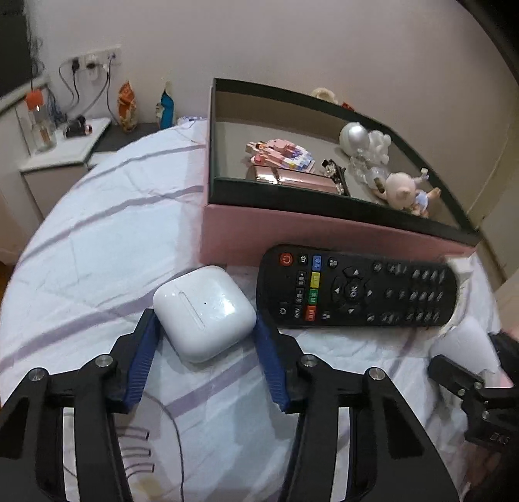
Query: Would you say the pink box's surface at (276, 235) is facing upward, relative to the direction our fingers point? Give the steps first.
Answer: Normal (right, down, forward): [0.11, 0.76, -0.64]
Fingers: [-0.23, -0.25, 0.94]
Result: no
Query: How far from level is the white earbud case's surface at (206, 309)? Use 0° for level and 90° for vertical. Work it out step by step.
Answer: Normal (right, down, forward): [0.23, -0.59, -0.78]
Up: [0.26, -0.61, -0.75]
Result: 3°
